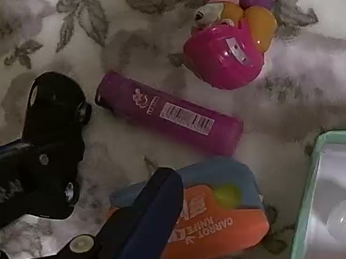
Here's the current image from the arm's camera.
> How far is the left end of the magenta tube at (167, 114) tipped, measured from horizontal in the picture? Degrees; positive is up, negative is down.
23
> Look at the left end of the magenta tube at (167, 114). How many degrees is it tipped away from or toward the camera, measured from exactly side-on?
away from the camera by 26 deg
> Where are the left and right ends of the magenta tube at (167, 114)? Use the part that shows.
(98, 84) and (238, 142)
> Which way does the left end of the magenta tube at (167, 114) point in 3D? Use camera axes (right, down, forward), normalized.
x=-0.85, y=-0.35, z=0.40
